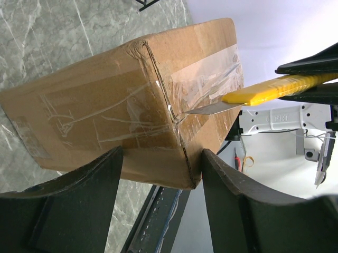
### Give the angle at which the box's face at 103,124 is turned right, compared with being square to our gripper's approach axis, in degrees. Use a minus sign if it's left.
-29

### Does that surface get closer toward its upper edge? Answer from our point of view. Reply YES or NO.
YES

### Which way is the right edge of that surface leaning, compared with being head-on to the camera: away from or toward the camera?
Toward

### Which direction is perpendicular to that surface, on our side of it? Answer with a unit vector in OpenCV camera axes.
(-0.47, 0.48, -0.74)

